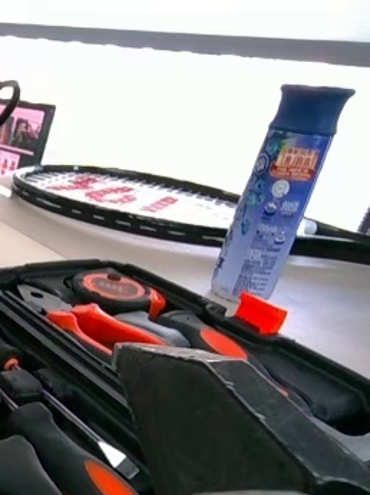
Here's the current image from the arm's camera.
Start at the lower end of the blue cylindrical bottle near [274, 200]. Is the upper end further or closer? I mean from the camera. closer
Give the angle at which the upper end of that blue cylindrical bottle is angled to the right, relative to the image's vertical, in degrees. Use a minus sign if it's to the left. 21
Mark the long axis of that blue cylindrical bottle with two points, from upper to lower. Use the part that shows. [319, 86] and [236, 300]
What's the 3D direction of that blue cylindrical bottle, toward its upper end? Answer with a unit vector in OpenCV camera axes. x=0.25, y=-0.93, z=-0.25
